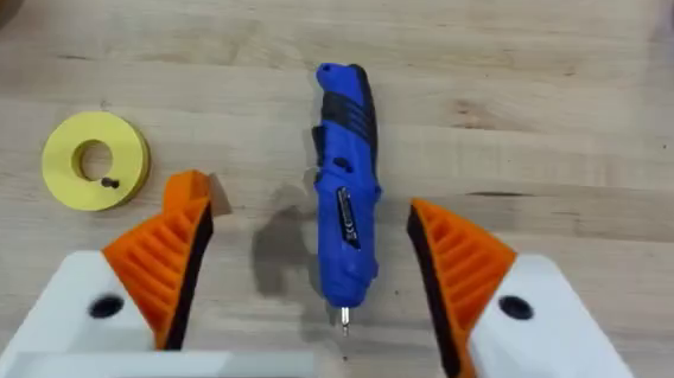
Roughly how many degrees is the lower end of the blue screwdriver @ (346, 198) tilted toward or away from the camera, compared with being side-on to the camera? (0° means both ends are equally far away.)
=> 8° toward
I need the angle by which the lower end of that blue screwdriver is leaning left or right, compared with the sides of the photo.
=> 1° left
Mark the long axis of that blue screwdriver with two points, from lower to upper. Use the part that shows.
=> (344, 335) and (348, 62)
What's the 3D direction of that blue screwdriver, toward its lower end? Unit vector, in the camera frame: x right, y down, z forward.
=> (-0.02, 0.99, -0.14)
